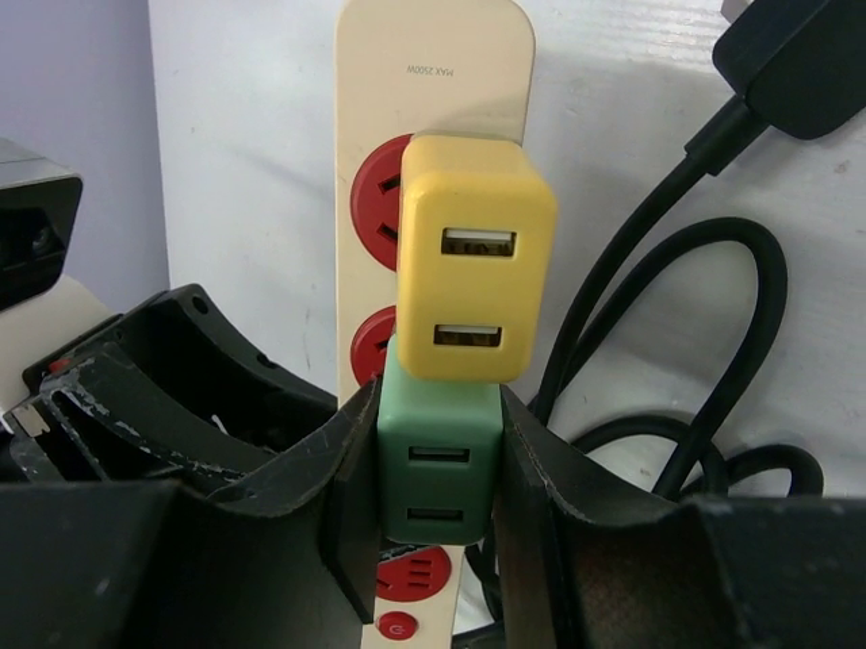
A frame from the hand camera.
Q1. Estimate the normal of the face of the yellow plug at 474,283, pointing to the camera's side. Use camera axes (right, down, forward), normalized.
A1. (-0.04, 0.46, -0.89)

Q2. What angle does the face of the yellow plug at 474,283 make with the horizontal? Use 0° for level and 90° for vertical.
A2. 45°

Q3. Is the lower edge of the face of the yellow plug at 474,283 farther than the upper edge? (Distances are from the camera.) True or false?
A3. True

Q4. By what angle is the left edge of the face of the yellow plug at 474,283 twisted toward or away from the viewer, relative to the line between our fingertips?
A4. 1° away

